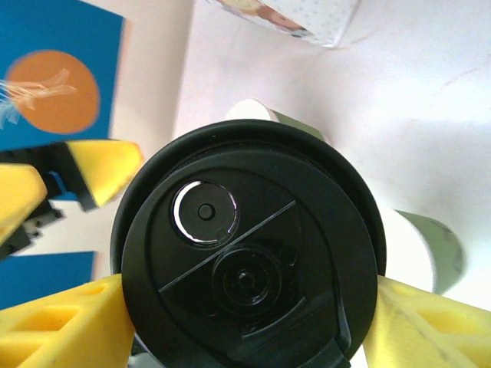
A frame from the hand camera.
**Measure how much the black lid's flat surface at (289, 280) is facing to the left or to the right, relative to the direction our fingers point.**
left by 6°

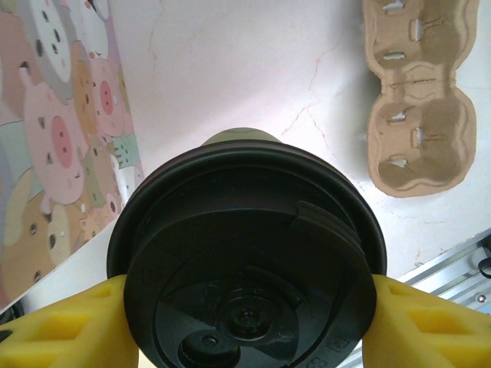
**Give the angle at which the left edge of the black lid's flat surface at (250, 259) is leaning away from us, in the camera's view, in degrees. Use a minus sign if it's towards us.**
-2

